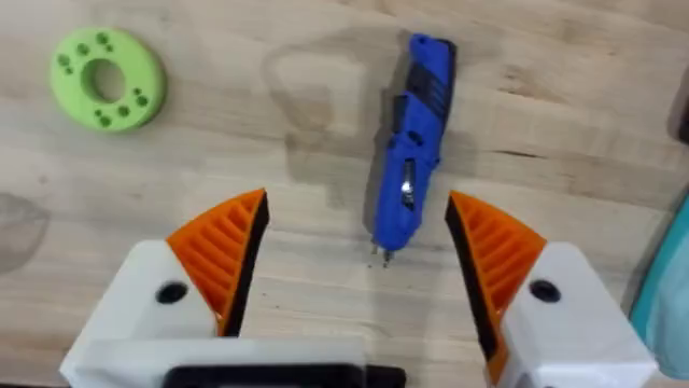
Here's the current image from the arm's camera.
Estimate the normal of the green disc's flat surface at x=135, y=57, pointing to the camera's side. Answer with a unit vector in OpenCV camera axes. x=0.06, y=0.28, z=-0.96
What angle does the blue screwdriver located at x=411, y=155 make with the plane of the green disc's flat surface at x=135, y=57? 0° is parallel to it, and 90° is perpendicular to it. 2°.
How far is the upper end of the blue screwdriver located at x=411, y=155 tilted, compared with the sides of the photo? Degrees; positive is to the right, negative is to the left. 13
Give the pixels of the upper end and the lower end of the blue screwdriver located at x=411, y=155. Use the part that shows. x=439, y=37 and x=385, y=265
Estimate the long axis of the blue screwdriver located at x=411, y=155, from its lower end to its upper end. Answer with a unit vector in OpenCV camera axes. x=0.19, y=-0.96, z=-0.23
